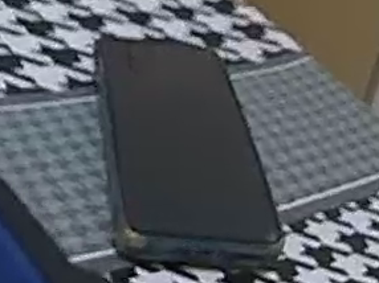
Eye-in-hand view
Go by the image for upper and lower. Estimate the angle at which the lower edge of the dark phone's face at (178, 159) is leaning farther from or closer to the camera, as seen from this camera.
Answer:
closer by 56 deg
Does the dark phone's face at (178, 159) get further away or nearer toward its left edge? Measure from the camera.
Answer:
nearer
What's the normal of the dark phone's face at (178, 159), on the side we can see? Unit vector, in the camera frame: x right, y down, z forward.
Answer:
[0.27, -0.81, -0.53]
